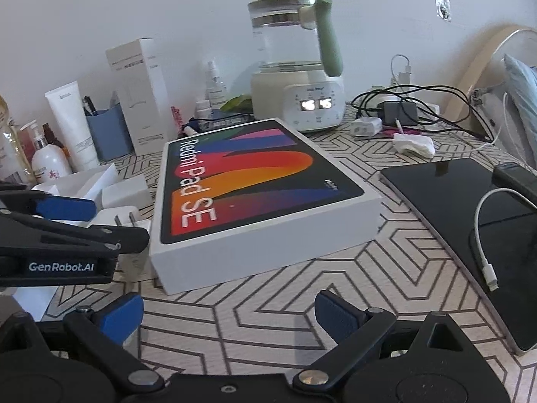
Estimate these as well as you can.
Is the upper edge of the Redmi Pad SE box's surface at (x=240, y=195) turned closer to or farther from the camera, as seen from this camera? Farther.
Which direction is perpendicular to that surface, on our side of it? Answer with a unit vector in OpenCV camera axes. x=-0.11, y=-0.85, z=-0.51
